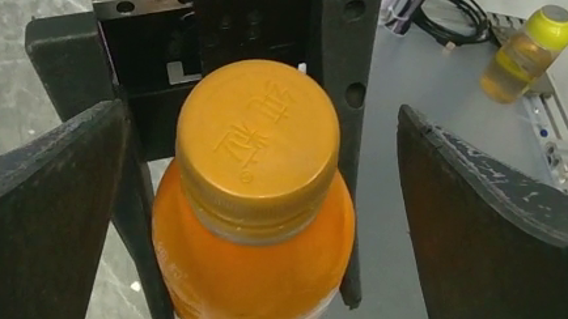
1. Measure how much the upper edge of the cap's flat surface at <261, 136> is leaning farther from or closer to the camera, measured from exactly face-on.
Farther from the camera by 26°
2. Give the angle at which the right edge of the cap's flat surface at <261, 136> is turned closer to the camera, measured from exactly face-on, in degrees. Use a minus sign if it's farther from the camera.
-2
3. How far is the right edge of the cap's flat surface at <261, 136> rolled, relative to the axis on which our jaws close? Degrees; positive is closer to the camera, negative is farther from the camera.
-4
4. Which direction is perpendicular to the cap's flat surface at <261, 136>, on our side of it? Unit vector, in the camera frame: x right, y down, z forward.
x=0.07, y=-0.40, z=-0.91
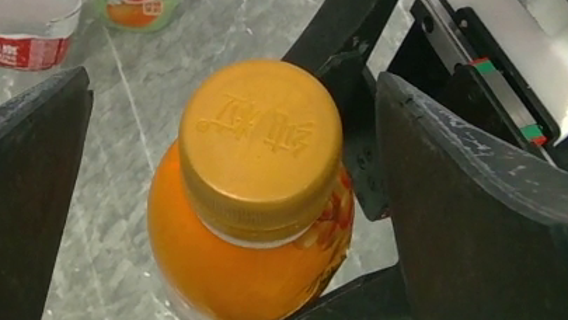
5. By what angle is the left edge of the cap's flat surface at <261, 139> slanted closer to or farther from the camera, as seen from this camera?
Farther from the camera by 5°
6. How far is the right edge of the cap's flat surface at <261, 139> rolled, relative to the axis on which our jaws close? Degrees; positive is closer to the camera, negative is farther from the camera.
5
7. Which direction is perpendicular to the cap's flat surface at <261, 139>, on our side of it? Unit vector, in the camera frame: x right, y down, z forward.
x=-0.04, y=-0.33, z=-0.94
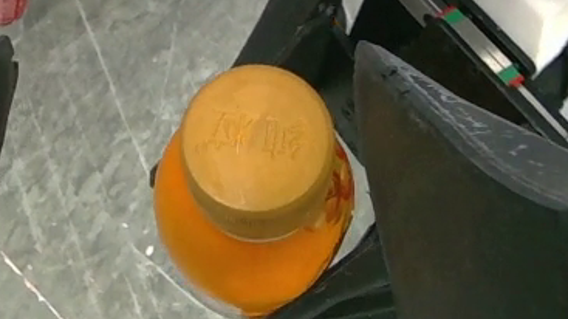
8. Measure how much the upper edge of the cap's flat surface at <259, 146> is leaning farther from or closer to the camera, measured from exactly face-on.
Farther from the camera by 13°
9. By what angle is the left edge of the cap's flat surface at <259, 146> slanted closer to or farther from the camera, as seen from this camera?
Farther from the camera by 6°
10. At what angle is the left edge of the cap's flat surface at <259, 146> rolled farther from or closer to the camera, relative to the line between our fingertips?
Farther from the camera by 10°
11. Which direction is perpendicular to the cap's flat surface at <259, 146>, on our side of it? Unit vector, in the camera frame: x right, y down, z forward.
x=-0.06, y=-0.21, z=-0.98
